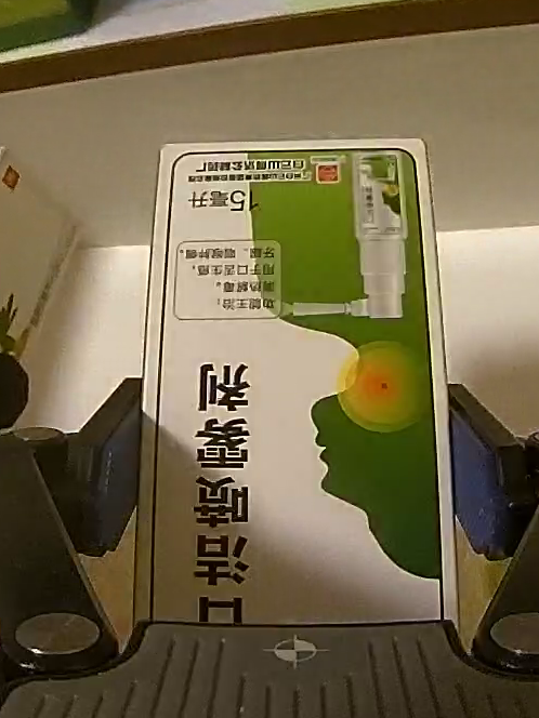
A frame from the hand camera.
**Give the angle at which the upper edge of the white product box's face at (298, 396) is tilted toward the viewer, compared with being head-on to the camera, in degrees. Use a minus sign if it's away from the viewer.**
-14

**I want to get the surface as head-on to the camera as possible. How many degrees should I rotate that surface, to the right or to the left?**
Turn it 2° to the right.

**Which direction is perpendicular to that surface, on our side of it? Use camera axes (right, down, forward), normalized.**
[-0.07, -0.28, -0.96]

